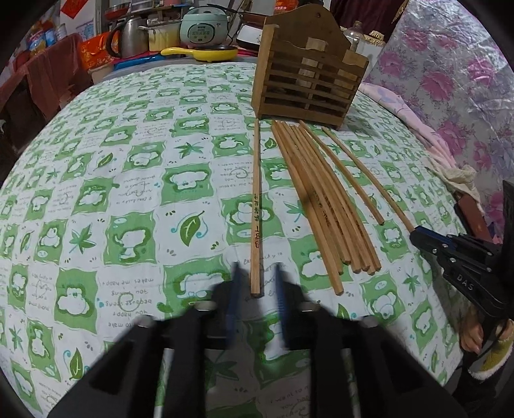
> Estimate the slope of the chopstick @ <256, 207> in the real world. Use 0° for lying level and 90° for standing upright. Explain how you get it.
Ends: upper <257, 118>; lower <255, 296>
Axis, lower to upper (right, down, forward): [0.01, -0.79, 0.61]
Up: [0.17, -0.59, -0.79]
Result: 0 deg.
